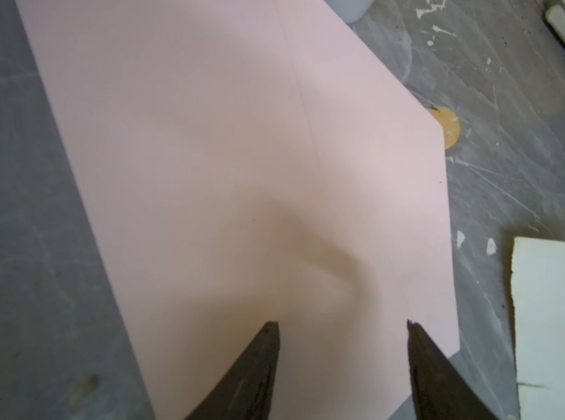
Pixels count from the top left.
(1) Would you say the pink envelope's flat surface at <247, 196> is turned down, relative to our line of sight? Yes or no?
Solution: No
